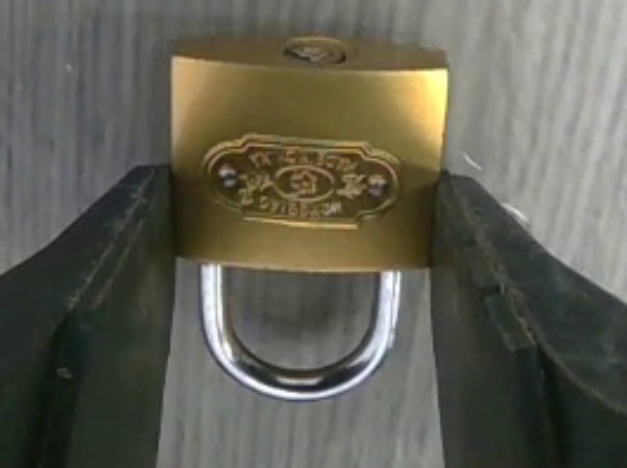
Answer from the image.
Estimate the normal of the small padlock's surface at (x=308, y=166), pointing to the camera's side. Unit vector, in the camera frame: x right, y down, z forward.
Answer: [-0.01, 0.47, -0.88]
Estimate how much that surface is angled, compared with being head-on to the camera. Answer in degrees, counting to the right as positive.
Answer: -1
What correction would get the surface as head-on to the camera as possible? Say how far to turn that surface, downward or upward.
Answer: Turn it up by 25 degrees.
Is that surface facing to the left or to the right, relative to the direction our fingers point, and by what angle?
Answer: Left by 1 degree.
